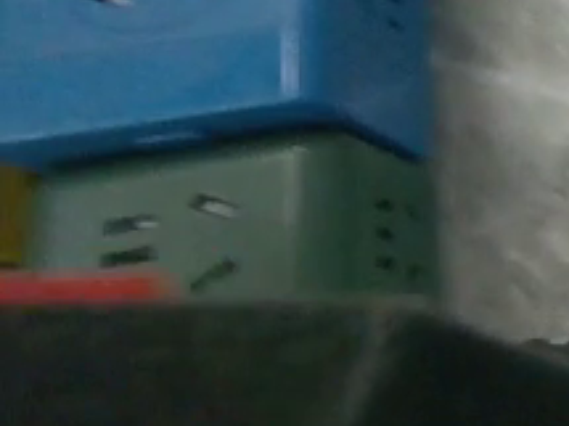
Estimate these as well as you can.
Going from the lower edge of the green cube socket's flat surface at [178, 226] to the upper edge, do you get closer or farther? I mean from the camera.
Farther
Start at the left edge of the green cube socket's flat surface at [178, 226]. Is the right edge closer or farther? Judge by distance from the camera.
Closer
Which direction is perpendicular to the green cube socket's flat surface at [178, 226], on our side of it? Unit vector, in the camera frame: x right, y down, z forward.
(-0.42, -0.17, -0.89)
